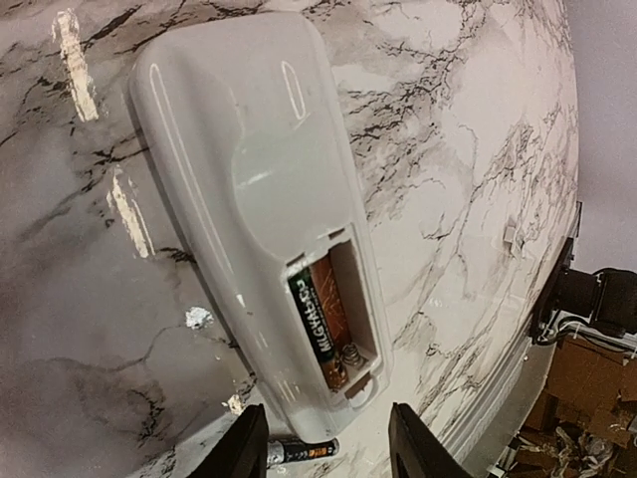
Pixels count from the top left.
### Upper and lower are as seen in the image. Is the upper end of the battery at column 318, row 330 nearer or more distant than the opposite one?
Nearer

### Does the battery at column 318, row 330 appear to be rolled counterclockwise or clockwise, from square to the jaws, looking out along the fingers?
Counterclockwise

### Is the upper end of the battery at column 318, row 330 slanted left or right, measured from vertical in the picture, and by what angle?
Left by 20 degrees

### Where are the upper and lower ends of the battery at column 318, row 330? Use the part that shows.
column 297, row 270 and column 340, row 389

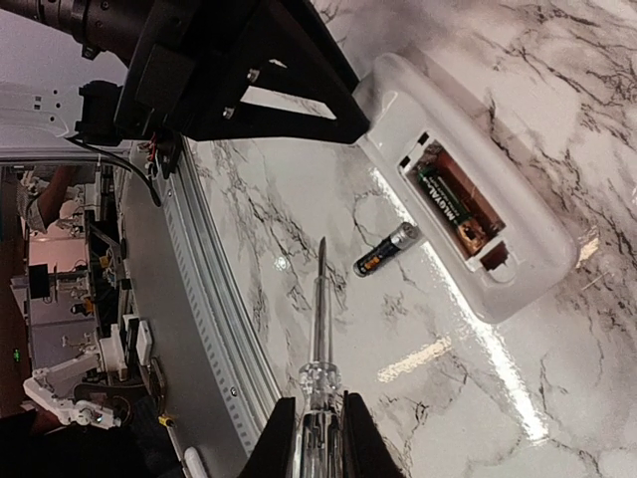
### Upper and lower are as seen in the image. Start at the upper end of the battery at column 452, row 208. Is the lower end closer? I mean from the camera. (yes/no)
Yes

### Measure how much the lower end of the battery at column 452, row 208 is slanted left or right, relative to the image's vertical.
Right by 37 degrees

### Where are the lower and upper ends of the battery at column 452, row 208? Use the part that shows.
column 482, row 249 and column 420, row 168

